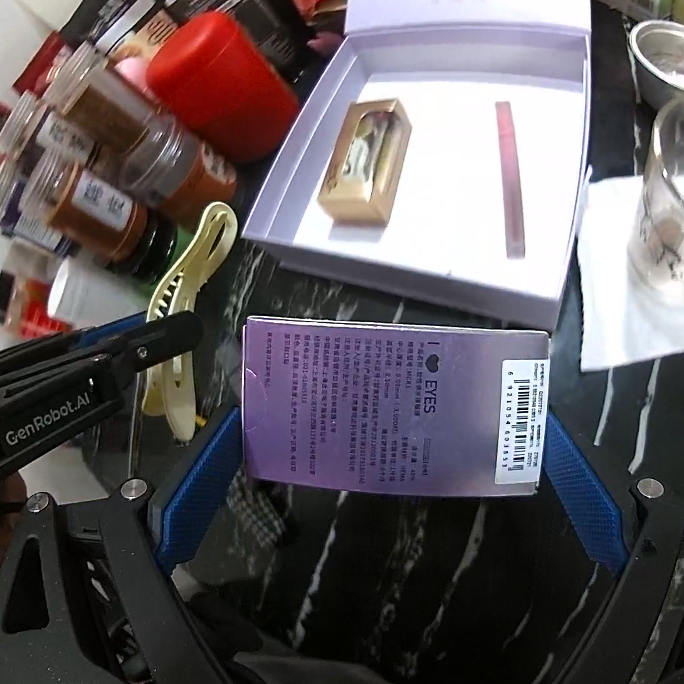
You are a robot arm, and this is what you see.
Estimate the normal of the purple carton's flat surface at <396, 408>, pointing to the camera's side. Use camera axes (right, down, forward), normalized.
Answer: x=-0.16, y=0.01, z=-0.99
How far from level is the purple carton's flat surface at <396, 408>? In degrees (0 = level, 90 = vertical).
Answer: 22 degrees
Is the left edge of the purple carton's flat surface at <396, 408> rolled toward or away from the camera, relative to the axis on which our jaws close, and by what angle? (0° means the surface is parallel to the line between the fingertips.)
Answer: away by 2 degrees
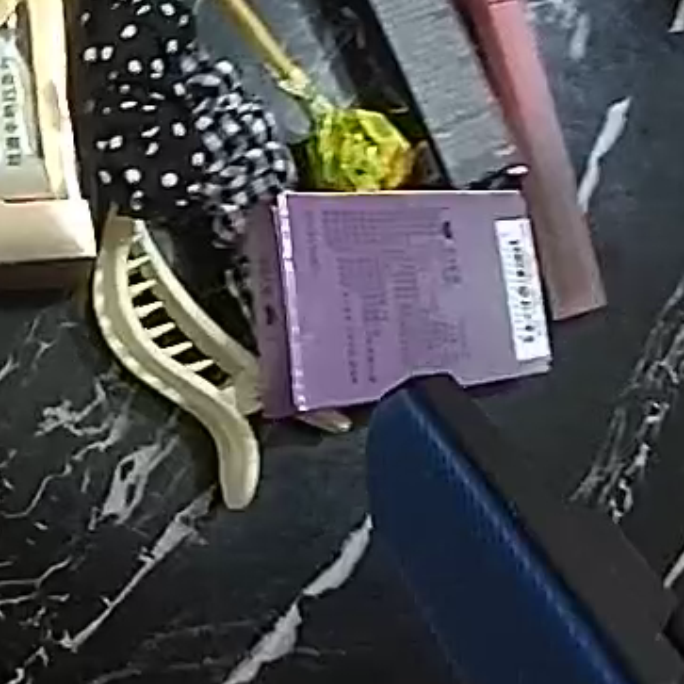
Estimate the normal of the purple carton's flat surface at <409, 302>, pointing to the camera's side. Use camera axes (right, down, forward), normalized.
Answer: x=0.63, y=-0.12, z=-0.77
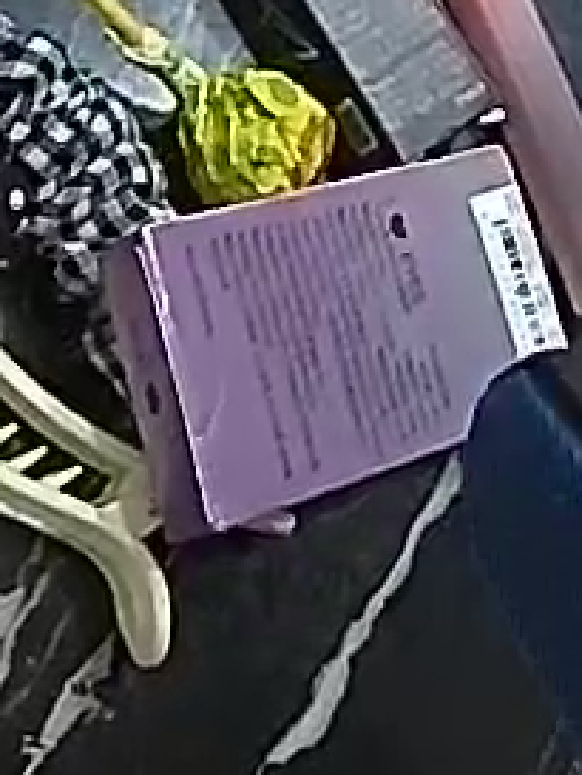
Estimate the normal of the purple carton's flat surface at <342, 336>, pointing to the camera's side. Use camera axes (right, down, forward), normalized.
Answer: x=0.61, y=-0.16, z=-0.78
